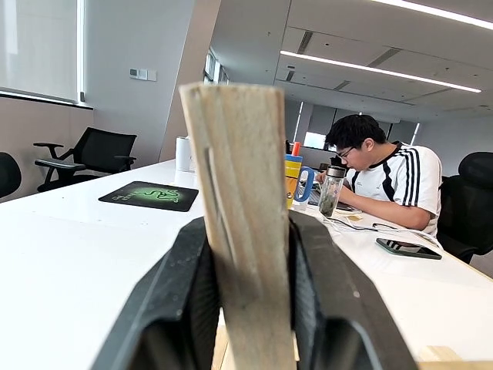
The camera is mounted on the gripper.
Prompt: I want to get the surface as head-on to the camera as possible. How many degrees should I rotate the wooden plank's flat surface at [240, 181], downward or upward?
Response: Turn it 6° up.

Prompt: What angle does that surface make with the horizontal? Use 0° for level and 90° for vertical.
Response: 86°.

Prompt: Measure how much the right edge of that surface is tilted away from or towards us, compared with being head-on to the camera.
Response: 4° towards.

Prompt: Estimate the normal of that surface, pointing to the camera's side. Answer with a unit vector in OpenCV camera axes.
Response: (-0.04, 0.13, -0.99)

